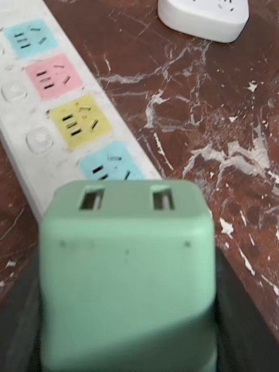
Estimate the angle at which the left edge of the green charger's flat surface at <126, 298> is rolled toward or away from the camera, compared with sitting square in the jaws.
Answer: 0 degrees
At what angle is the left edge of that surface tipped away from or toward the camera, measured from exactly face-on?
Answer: 0 degrees
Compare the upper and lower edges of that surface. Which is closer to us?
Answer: Upper
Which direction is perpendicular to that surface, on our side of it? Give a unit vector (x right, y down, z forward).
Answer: [0.03, 0.30, -0.95]
